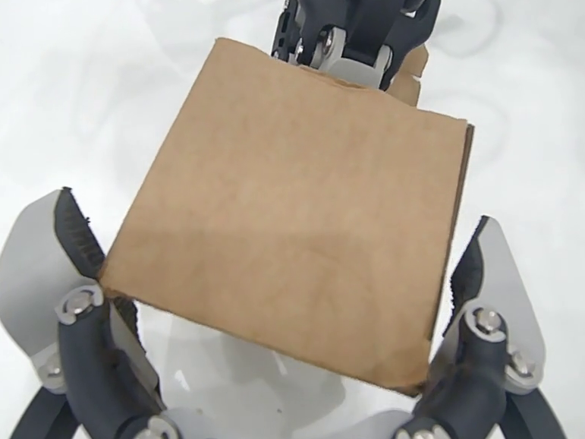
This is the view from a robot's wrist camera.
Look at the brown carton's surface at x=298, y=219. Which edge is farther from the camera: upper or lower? Upper
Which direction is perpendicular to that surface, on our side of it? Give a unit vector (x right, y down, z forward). x=0.10, y=-0.34, z=-0.94
